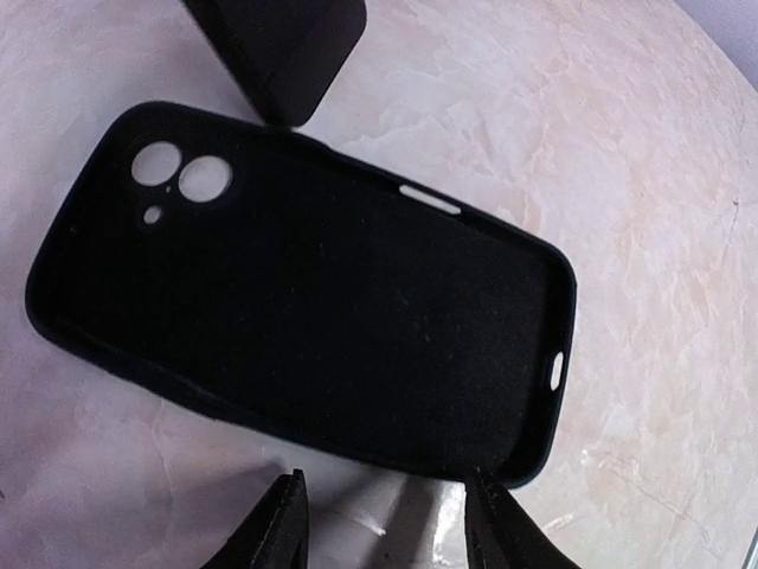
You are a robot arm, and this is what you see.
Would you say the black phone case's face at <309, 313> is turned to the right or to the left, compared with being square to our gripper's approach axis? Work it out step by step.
Normal (right, down, forward): (0.24, -0.28, -0.93)
Fingers: (0.00, -0.44, 0.90)
Result: right

